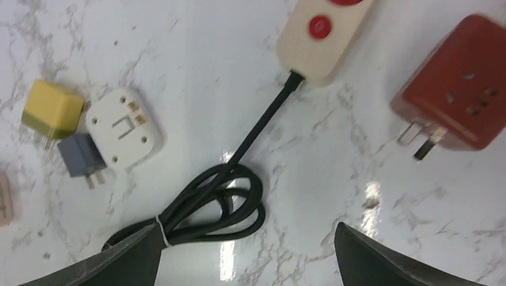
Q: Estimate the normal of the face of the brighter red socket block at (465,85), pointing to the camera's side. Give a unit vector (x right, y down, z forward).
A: x=-0.25, y=-0.02, z=-0.97
